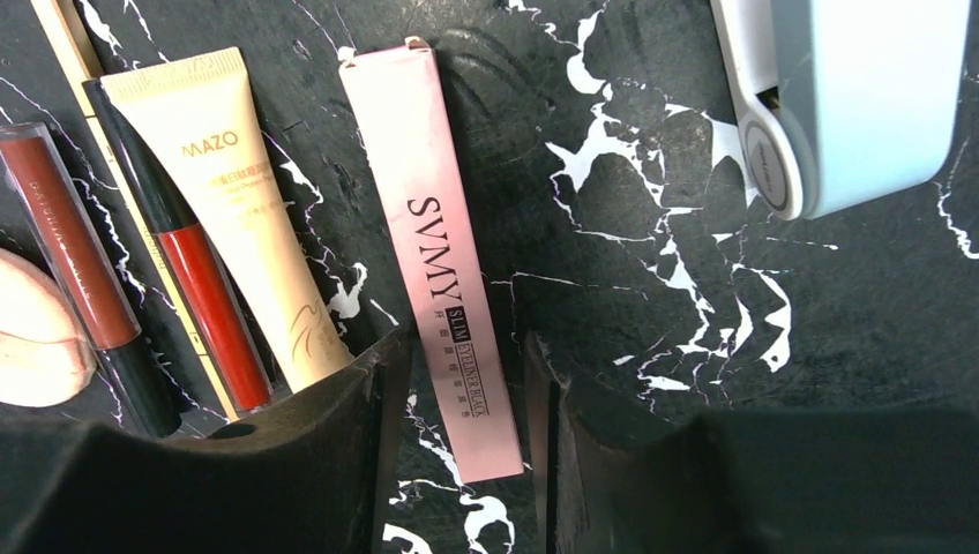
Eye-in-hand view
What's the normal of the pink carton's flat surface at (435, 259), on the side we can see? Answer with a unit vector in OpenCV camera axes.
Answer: (-0.04, 0.44, -0.90)
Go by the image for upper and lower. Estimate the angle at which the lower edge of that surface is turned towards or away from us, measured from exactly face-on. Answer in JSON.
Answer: {"direction": "away", "degrees": 25}
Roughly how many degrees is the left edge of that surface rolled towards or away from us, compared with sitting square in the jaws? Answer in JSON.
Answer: {"direction": "away", "degrees": 3}
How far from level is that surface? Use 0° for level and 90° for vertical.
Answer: 3 deg
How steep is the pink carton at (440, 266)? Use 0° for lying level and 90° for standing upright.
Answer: 0 deg
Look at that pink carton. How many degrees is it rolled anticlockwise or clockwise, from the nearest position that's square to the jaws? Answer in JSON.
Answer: {"direction": "anticlockwise", "degrees": 12}
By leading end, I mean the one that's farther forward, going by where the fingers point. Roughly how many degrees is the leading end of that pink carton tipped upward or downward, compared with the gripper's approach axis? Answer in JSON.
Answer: {"direction": "up", "degrees": 66}
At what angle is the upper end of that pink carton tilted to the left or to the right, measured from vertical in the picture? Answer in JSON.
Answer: {"direction": "left", "degrees": 15}
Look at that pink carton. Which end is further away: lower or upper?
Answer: lower
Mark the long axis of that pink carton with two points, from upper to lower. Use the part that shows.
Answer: (382, 43) and (497, 479)
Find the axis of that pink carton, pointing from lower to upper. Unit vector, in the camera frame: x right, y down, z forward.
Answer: (-0.19, -0.88, -0.43)
